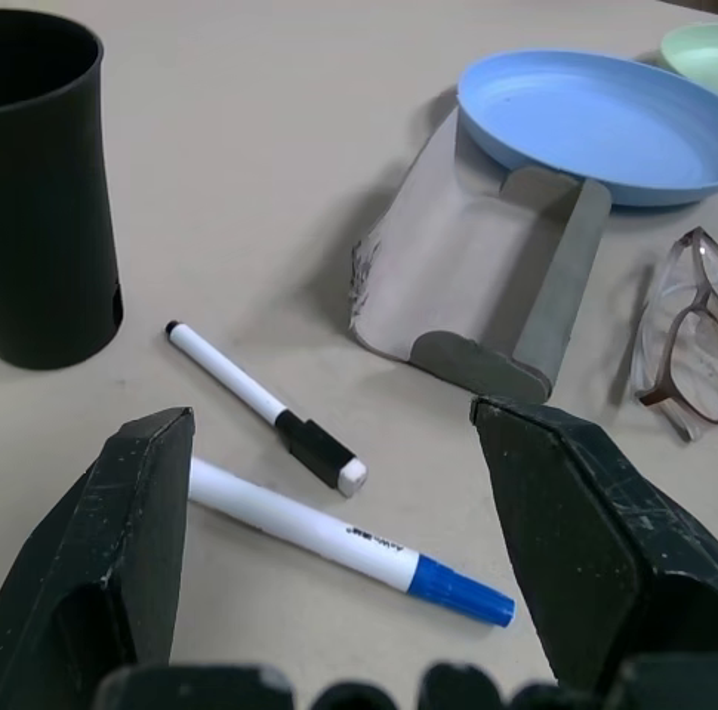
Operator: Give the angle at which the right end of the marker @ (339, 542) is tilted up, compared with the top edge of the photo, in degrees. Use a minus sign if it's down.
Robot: -23
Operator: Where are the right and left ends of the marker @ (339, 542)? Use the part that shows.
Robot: (512, 616) and (185, 476)
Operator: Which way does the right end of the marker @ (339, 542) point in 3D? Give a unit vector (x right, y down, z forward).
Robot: [0.94, 0.34, -0.08]
